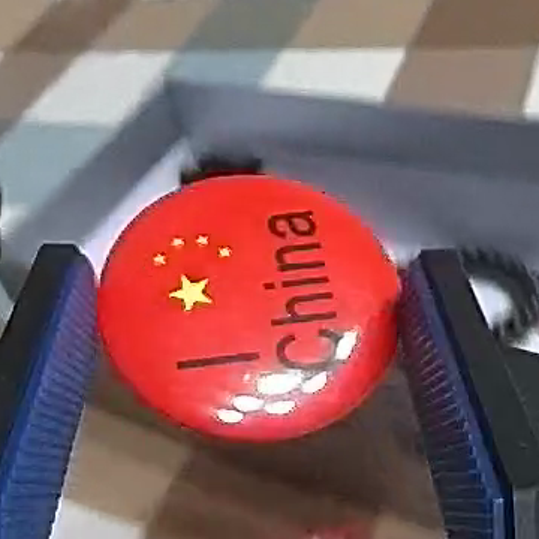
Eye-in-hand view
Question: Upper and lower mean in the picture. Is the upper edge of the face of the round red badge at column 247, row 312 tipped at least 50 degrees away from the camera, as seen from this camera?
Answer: nope

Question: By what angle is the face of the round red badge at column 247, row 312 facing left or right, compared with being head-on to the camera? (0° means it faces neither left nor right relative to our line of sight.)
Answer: 4 degrees right

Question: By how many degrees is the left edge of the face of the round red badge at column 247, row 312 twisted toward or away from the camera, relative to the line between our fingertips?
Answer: 4 degrees toward

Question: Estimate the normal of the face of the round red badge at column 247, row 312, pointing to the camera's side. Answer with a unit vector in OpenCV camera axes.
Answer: x=0.09, y=-0.48, z=-0.87

